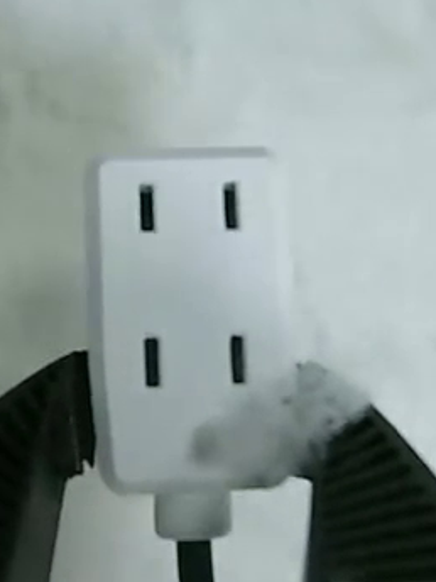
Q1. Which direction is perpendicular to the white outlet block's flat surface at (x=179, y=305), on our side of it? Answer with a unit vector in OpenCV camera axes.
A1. [0.09, -0.08, -0.99]

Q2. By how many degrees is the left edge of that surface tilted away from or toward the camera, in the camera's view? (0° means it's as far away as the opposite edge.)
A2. 2° toward the camera.

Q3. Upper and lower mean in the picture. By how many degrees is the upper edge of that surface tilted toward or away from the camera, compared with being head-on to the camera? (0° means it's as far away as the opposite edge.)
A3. 4° away from the camera.

